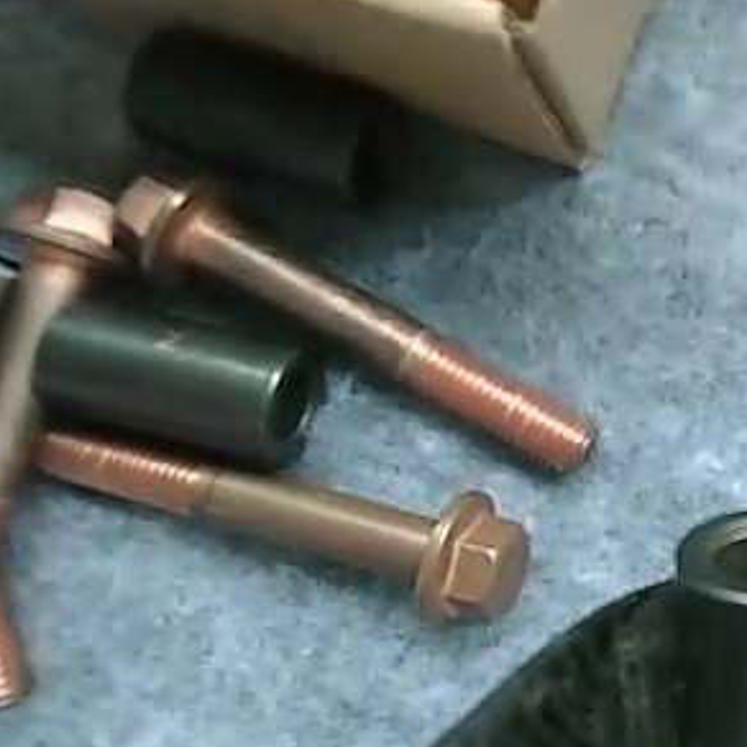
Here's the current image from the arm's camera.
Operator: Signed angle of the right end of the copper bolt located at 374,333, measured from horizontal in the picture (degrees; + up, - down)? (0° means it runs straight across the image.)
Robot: -29
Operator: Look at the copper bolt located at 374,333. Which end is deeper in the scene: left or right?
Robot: Left.
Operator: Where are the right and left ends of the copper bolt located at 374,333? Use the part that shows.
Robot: 590,453 and 123,193
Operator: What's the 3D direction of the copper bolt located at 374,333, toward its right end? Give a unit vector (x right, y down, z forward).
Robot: x=0.82, y=0.49, z=-0.28
